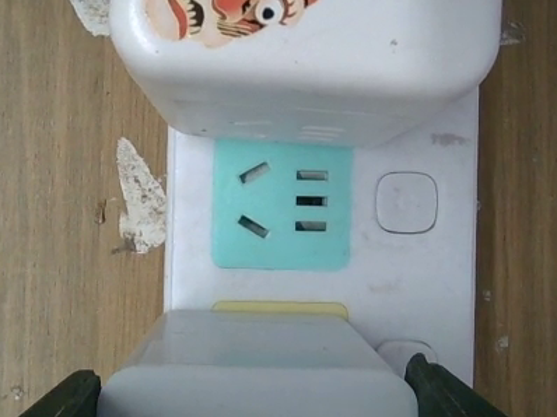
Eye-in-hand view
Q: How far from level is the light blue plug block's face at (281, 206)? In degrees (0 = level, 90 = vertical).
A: 0°
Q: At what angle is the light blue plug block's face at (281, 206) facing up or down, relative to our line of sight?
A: Up by 1°
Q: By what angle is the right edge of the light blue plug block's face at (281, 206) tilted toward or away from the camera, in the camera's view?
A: Away from the camera by 4°
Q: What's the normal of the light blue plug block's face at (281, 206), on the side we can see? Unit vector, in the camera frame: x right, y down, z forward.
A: [0.07, -0.01, -1.00]
